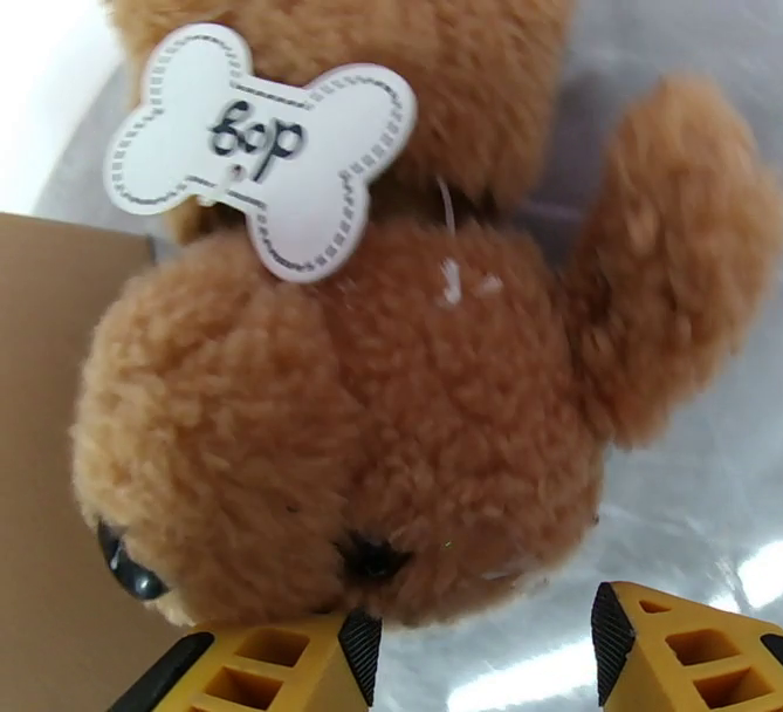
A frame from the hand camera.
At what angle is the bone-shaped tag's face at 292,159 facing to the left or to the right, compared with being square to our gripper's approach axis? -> 2° to the right
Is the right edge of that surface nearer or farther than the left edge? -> nearer
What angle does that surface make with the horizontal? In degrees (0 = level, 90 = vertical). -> 19°
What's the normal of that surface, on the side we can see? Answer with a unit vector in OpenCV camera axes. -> (-0.16, 0.14, -0.98)
